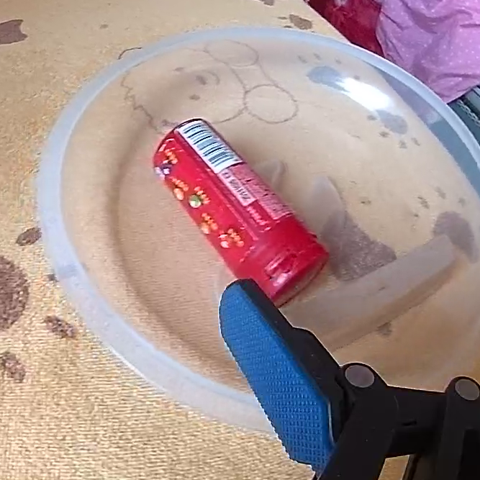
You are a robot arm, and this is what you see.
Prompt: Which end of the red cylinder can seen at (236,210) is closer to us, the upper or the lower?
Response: The lower end.

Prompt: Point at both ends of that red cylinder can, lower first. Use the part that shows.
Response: (301,290) and (168,133)

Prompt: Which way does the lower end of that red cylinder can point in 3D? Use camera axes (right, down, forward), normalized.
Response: [0.58, 0.70, -0.40]

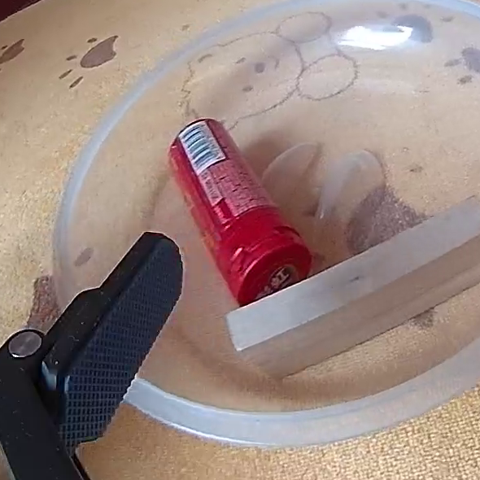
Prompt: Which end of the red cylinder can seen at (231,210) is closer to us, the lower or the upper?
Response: The lower end.

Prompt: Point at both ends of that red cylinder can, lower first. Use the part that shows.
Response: (280,293) and (186,124)

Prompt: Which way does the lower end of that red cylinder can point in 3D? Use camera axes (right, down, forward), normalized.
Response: [0.37, 0.67, -0.64]

